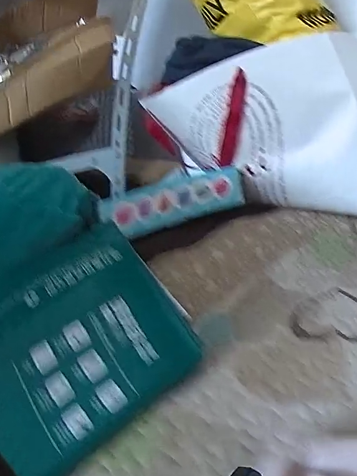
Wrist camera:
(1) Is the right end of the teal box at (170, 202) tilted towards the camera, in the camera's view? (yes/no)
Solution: No
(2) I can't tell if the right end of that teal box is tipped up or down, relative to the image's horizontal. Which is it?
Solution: Up
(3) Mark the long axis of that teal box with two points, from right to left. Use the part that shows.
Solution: (243, 186) and (100, 224)
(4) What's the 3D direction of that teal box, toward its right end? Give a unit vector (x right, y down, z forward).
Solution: (0.93, -0.24, 0.29)
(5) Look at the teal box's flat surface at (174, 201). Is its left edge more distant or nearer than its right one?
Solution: Nearer
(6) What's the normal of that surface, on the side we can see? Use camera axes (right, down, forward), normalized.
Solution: (0.29, 0.00, -0.96)
